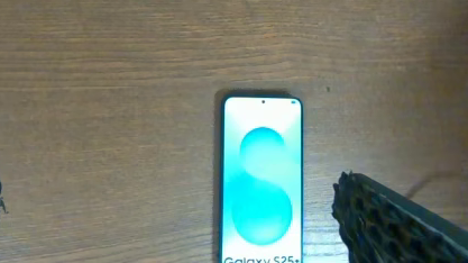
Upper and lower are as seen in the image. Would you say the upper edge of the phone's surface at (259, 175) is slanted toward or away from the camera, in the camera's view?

toward the camera

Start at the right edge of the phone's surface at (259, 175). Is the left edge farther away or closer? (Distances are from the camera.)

closer

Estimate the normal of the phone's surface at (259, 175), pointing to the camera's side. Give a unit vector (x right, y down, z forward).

[0.27, 0.08, -0.96]

